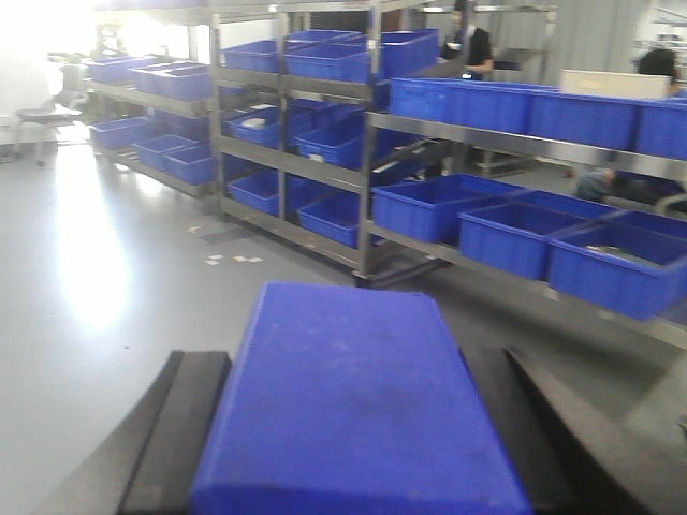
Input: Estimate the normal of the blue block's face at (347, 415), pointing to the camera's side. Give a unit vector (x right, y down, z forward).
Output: (0.04, -0.91, -0.42)
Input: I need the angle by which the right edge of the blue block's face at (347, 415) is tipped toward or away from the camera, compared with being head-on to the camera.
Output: 3° away
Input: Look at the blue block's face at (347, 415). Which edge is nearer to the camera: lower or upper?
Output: lower
